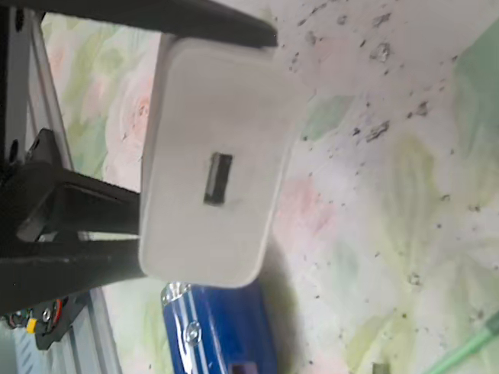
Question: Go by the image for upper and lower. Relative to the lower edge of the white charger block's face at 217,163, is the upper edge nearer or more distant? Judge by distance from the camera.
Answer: Nearer.

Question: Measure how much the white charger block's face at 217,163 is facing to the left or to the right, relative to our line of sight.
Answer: 5 deg right.

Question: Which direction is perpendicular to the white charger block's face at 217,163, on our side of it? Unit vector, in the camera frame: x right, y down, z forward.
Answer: (0.14, 0.39, -0.91)

